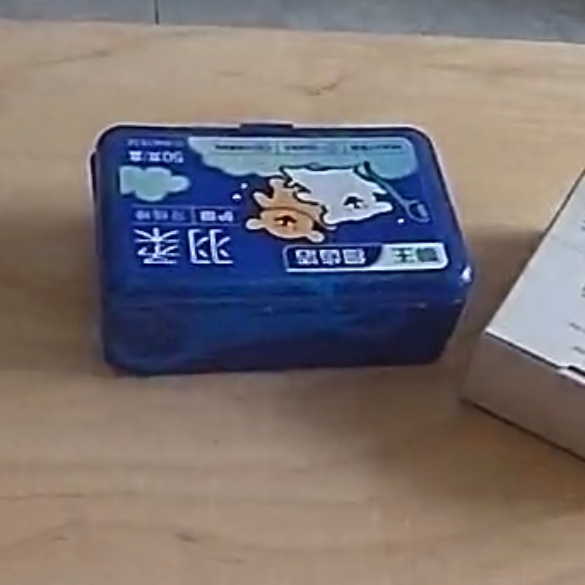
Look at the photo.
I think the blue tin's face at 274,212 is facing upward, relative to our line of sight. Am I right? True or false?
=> true
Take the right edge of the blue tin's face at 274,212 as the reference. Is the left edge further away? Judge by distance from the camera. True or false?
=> false
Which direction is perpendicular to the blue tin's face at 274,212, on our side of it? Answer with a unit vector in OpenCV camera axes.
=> (0.13, -0.66, -0.74)
